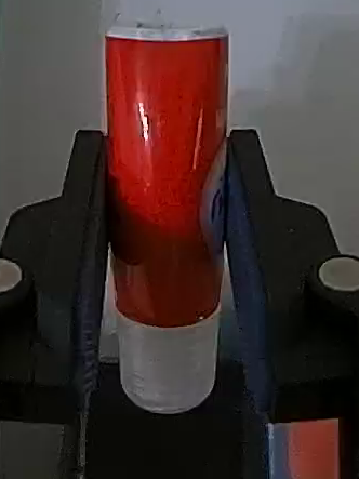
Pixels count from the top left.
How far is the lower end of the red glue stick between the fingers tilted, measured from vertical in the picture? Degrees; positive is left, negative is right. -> -1
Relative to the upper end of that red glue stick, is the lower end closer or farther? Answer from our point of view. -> Farther
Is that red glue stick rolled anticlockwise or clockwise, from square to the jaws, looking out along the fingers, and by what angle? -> Anticlockwise by 2°
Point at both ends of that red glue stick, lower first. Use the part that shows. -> x=169, y=412 and x=161, y=27
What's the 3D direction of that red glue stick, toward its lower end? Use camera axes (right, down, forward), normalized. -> x=0.01, y=0.89, z=0.46
